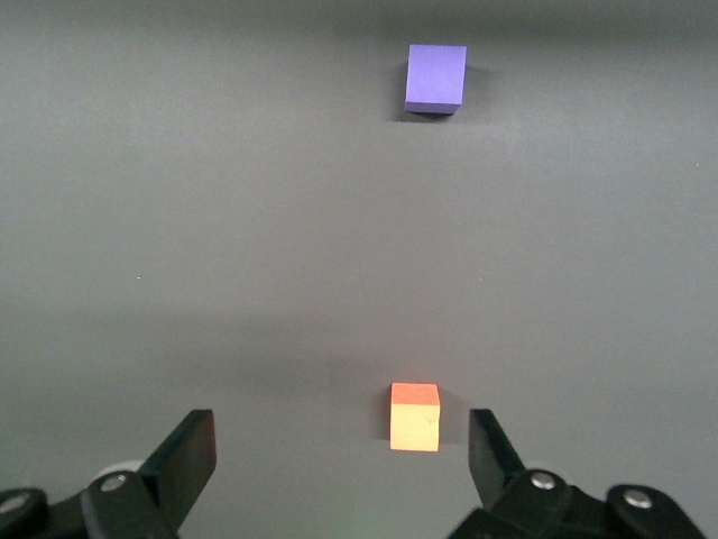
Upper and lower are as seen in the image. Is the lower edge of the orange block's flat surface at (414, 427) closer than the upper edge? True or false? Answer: False.
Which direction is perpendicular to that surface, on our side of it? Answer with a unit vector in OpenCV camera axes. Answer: [-0.07, 0.12, -0.99]
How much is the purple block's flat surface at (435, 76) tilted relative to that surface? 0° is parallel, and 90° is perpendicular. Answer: 5 deg.
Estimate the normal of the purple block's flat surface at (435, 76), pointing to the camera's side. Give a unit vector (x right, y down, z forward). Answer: [-0.13, 0.18, -0.98]
